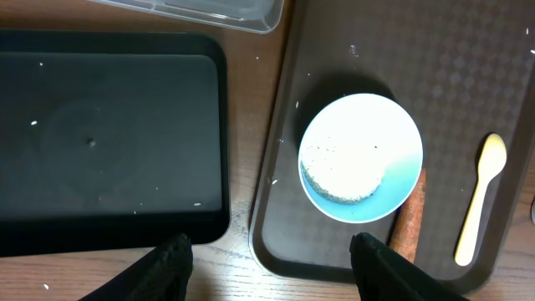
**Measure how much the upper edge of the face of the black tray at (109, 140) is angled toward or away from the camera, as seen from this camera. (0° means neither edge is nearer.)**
toward the camera by 6 degrees

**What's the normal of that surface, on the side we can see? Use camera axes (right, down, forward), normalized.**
[0.12, 0.12, -0.99]

